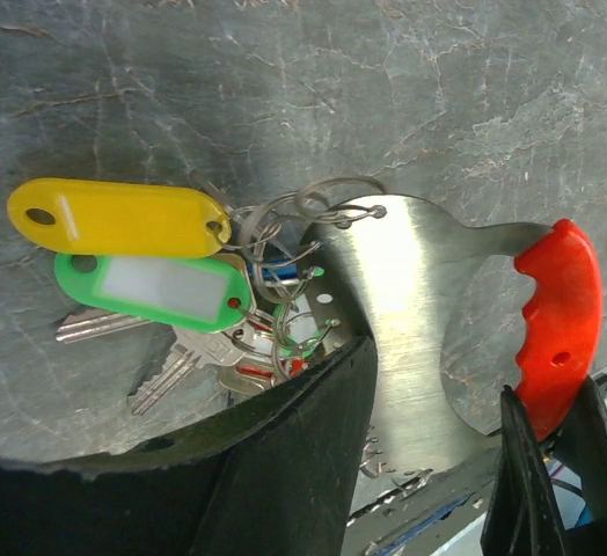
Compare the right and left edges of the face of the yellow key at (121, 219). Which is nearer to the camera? right
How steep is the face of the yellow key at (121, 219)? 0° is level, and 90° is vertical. 35 deg
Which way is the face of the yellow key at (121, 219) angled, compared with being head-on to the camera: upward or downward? down
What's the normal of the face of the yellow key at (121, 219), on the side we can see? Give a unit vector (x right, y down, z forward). (-0.08, 0.50, -0.86)
